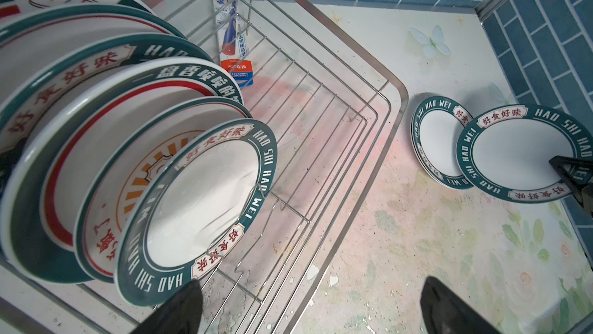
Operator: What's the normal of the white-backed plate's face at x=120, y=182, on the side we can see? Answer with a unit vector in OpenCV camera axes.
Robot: [0.83, 0.36, -0.42]
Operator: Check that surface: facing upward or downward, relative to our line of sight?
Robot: downward
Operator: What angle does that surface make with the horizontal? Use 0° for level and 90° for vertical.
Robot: 60 deg
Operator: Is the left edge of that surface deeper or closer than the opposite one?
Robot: closer
